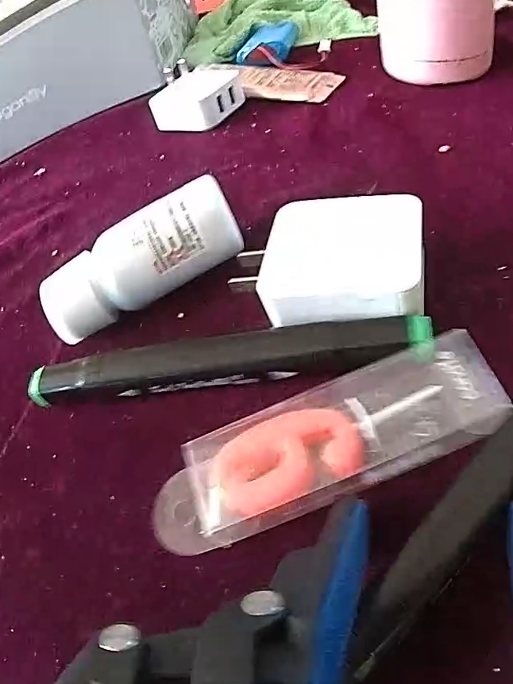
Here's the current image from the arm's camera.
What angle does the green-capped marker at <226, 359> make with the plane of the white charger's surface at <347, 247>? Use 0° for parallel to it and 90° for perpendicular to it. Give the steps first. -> Ends: right <432, 334>; left <27, 391>
Axis, left to right (right, down, forward): x=0.95, y=-0.12, z=-0.27
Other normal: x=-0.33, y=-0.53, z=-0.78
Result: 2°.
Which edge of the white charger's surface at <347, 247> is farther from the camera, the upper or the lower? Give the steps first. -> Normal (right, down, forward): x=-0.33, y=-0.53, z=-0.78
Result: The upper edge.
